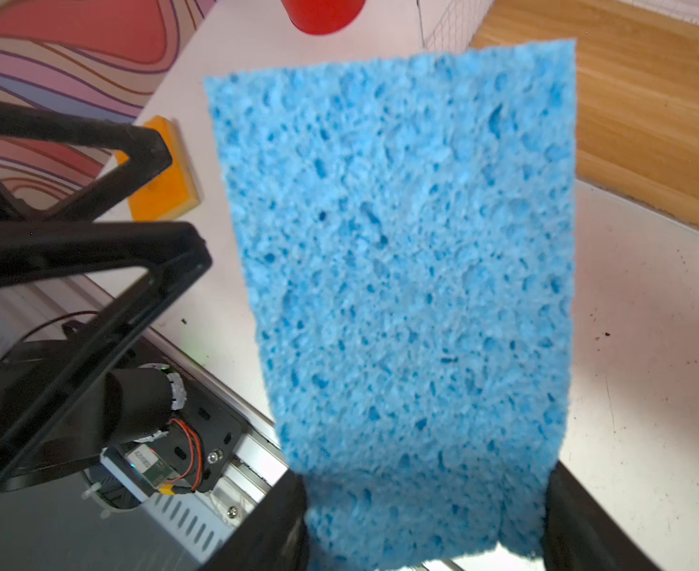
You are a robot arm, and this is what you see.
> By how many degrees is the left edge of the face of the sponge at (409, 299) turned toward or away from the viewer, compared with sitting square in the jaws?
1° toward the viewer
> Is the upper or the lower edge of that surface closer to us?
the upper edge
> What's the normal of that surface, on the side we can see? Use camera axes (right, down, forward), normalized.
x=-0.18, y=0.24, z=-0.95
